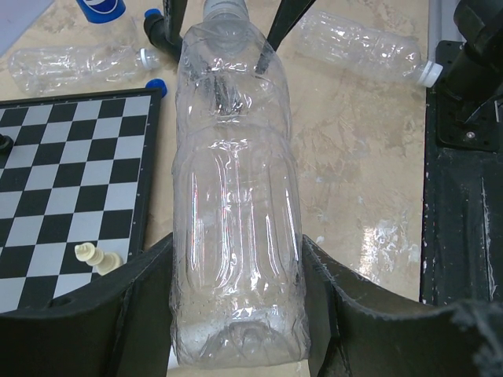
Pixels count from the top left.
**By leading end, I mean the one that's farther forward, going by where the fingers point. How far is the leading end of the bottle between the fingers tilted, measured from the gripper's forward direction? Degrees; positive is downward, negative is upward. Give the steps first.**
Ends: upper (229, 0); lower (240, 367)
Axis, lower to upper (right, down, forward): x=-0.05, y=-0.92, z=0.39
Fingers: x=0.00, y=-0.74, z=0.67
Result: -19

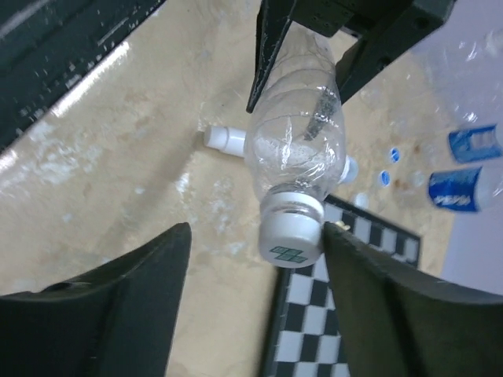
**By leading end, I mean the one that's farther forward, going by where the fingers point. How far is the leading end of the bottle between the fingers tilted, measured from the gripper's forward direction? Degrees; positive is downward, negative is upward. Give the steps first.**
Ends: upper (306, 23); lower (286, 267)
Axis, lower to upper (right, down, forward): x=0.14, y=-0.85, z=0.51
Fingers: x=0.01, y=-0.76, z=0.65
Result: -9

